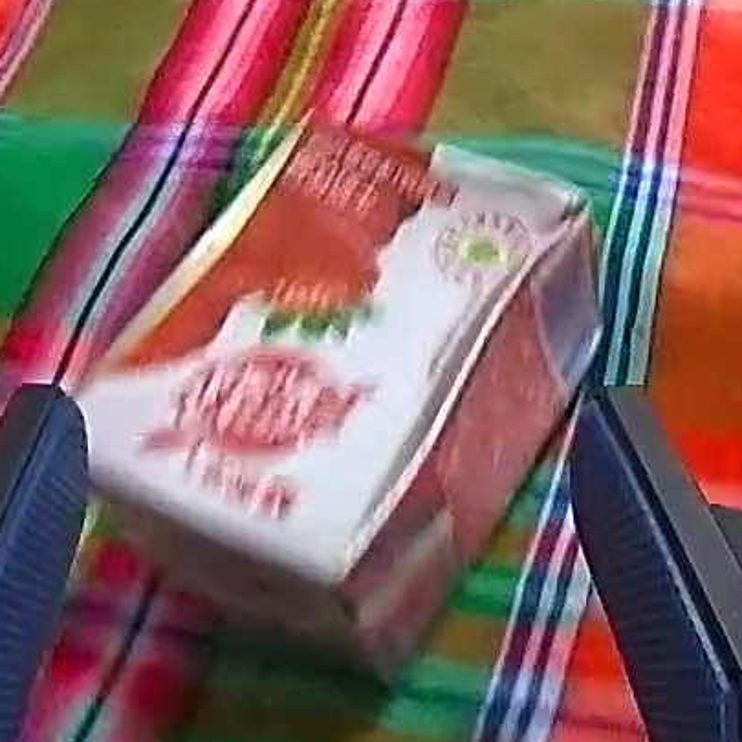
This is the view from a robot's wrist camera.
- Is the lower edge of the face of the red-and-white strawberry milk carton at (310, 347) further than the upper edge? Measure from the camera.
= no
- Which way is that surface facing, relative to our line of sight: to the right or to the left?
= left
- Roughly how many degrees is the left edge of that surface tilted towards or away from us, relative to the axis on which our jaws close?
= away by 12 degrees
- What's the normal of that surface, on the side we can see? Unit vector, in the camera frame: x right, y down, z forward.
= (-0.16, -0.54, -0.82)
